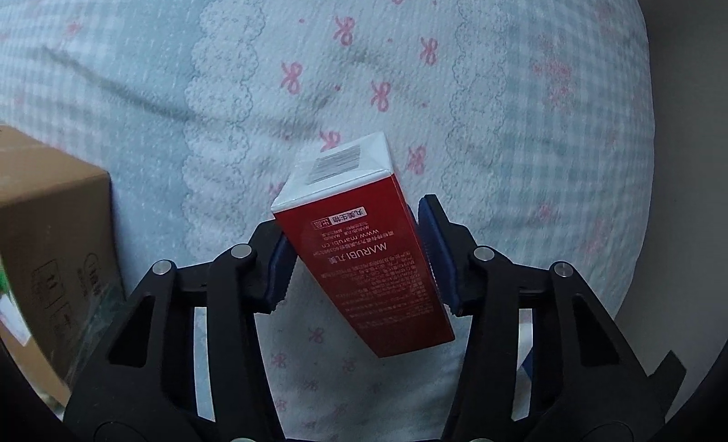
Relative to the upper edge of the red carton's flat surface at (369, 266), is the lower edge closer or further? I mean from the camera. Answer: Further
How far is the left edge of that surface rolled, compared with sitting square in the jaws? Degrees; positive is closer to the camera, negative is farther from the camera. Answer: -2
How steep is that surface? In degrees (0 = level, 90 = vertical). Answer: 18°
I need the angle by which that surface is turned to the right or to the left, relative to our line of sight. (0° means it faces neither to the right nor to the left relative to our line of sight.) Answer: 0°
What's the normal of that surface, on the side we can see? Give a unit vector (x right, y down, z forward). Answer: x=-0.02, y=0.51, z=-0.86
